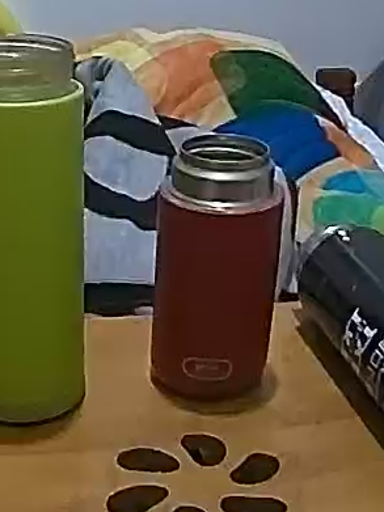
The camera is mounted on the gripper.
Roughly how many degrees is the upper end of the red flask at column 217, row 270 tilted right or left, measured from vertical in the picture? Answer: 4 degrees right
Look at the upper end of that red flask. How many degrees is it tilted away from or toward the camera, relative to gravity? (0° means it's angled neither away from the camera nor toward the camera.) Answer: 7 degrees away from the camera
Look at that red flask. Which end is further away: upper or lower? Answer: the lower end
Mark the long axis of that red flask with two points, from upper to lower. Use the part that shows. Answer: column 226, row 134 and column 205, row 404
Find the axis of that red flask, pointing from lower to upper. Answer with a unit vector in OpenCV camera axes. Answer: (0.05, -0.94, -0.34)
